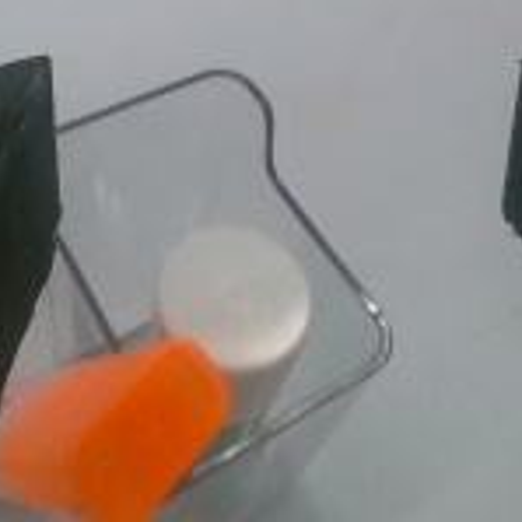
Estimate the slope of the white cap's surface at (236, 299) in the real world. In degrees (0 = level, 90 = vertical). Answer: 1 degree.
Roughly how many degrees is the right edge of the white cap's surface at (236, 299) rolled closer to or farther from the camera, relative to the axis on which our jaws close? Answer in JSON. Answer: {"direction": "farther", "degrees": 6}
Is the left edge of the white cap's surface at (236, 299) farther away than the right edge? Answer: No.
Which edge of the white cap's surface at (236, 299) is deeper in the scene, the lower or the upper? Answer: Upper.
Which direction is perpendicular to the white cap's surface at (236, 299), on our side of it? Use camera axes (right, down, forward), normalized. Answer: [0.17, -0.48, -0.86]
